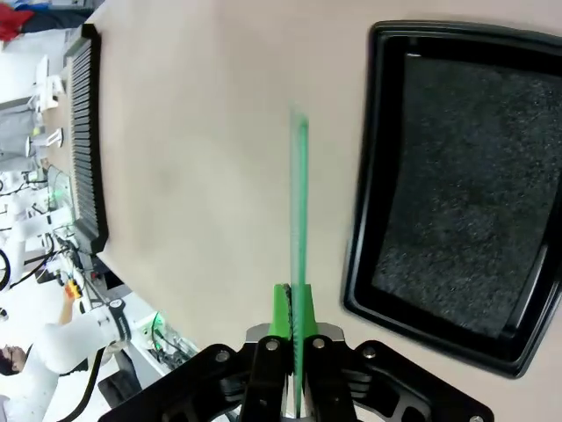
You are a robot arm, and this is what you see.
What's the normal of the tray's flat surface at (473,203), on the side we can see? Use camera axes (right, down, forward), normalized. x=-0.67, y=0.18, z=-0.72
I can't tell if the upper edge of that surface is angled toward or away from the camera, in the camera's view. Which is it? Toward the camera
